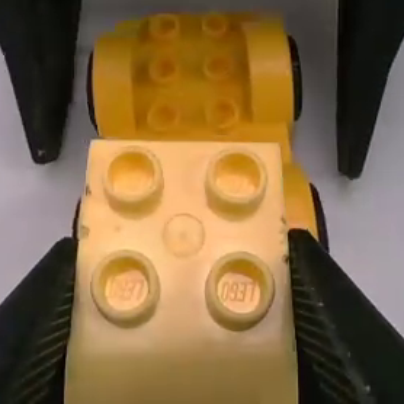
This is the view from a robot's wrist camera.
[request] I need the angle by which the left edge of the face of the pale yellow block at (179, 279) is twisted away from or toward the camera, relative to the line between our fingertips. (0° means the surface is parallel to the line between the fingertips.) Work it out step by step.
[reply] Normal (right, down, forward): (0.02, -0.31, -0.95)
Line between the fingertips: (1.00, -0.01, 0.03)
Result: 1 degree away
